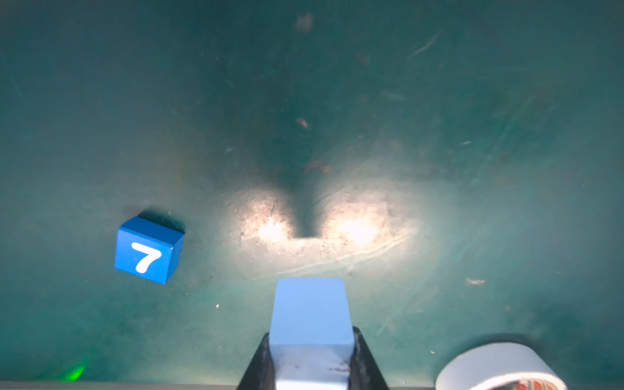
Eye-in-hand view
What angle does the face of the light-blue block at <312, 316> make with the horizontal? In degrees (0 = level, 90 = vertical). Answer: 84°
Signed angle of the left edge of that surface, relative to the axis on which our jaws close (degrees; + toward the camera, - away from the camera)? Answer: 2
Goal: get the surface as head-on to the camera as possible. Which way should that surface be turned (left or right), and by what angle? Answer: turn it 4° left
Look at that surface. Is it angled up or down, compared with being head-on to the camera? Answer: up
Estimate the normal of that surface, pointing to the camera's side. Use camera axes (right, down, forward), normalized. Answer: x=0.05, y=-0.90, z=-0.44
